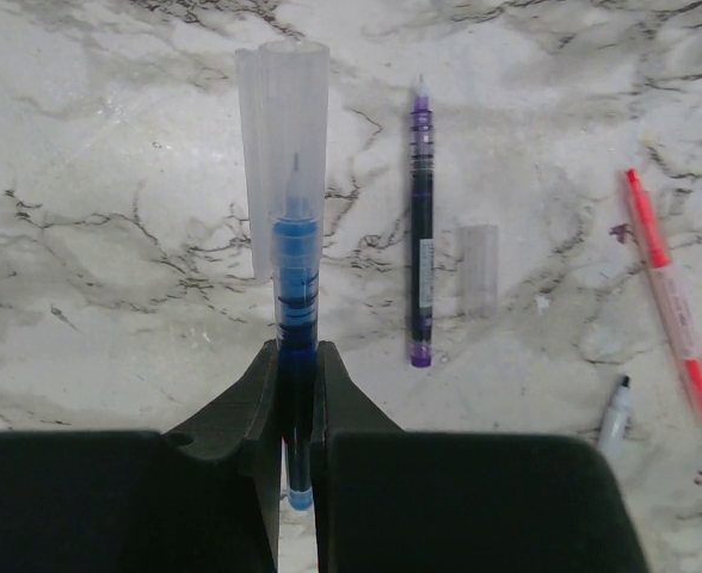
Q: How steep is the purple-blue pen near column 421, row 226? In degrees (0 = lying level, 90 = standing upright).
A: 0 deg.
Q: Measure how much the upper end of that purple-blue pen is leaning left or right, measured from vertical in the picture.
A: 0 deg.
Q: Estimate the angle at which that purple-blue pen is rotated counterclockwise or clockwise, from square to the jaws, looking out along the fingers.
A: Counterclockwise by 3 deg.
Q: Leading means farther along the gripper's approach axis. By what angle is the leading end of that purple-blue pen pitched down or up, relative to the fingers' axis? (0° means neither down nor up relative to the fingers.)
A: Up by 52 deg.
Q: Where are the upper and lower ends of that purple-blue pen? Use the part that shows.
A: column 421, row 75 and column 420, row 367
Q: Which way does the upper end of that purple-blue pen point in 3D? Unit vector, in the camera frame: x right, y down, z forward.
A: [-0.03, -0.98, -0.21]
